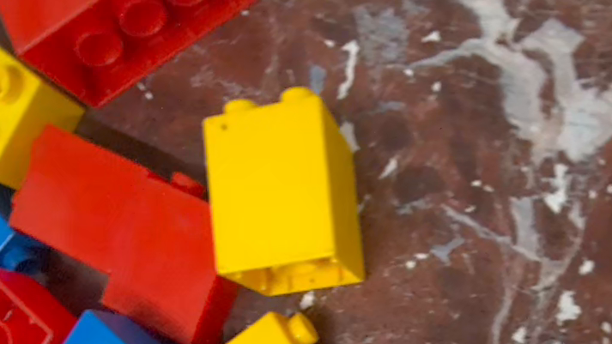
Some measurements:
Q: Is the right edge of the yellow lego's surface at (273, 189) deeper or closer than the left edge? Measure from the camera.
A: closer
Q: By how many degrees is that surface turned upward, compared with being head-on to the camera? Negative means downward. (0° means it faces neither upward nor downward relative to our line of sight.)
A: 19
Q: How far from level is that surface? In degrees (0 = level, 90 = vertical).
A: 1 degree
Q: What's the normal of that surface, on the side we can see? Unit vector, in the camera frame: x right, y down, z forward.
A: [-0.35, -0.32, -0.88]
